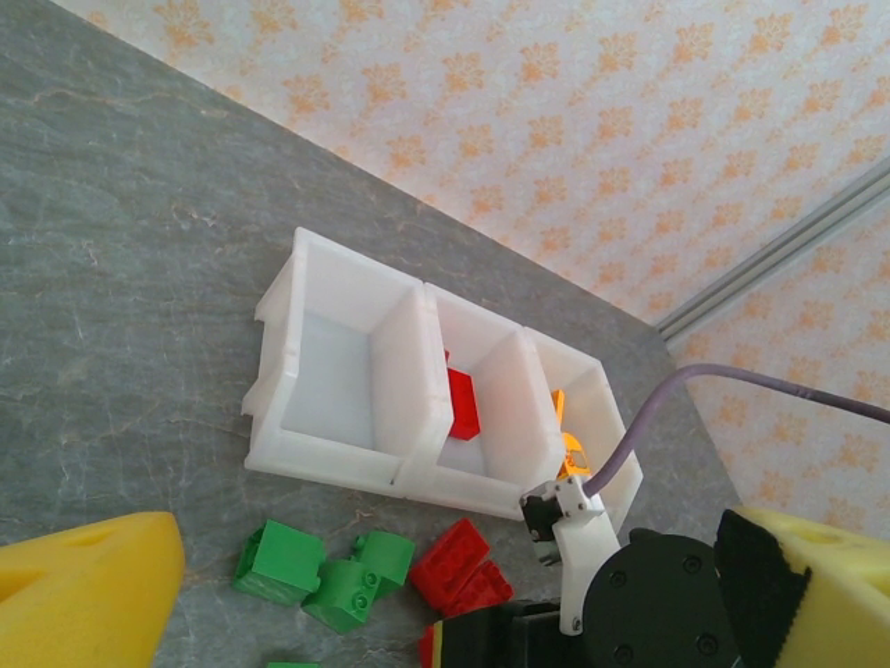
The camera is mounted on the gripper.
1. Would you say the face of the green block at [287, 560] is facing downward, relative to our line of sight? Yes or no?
No.
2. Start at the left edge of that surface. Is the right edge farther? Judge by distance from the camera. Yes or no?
Yes.
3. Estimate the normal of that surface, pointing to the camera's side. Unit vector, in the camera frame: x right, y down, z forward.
x=0.58, y=-0.56, z=-0.59
